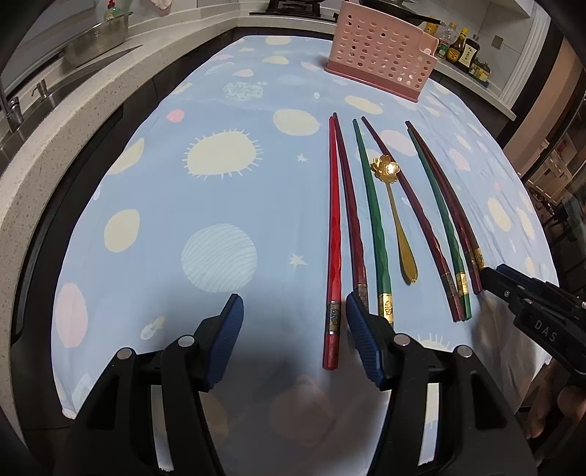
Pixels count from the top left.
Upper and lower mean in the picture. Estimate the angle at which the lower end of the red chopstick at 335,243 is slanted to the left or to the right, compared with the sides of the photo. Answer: 0°
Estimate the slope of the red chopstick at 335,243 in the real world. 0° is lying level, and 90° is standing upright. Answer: 1°
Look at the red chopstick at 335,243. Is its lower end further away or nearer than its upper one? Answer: Nearer
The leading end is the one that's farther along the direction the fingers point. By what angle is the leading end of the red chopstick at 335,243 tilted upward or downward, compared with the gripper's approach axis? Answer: 45° up
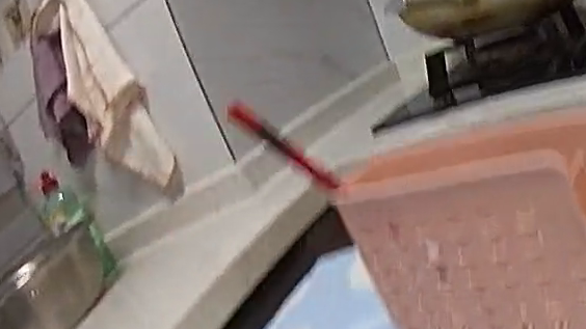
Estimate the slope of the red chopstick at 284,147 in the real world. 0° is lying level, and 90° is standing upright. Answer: 65°
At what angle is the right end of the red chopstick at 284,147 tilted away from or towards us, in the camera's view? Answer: 5° away
